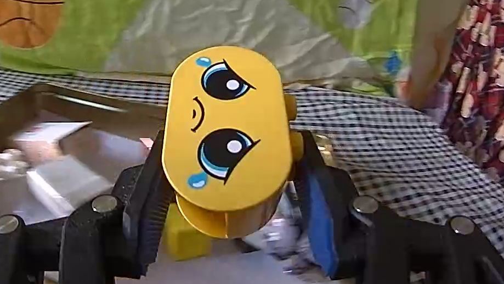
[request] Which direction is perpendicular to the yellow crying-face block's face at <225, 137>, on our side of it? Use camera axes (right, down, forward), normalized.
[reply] [0.02, -0.48, -0.88]
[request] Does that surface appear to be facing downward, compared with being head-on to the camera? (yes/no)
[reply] No.
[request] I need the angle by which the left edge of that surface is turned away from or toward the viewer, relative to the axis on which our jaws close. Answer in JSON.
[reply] {"direction": "away", "degrees": 2}
